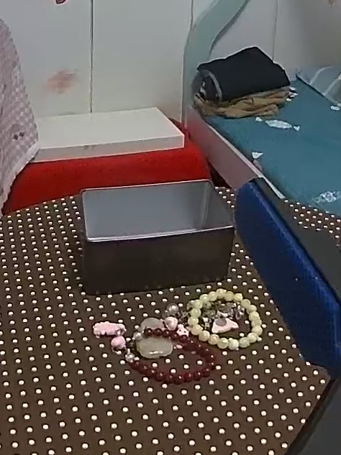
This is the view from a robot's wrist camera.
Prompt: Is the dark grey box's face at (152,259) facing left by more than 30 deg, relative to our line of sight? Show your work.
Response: Normal (right, down, forward): [0.24, 0.58, -0.78]
Result: No

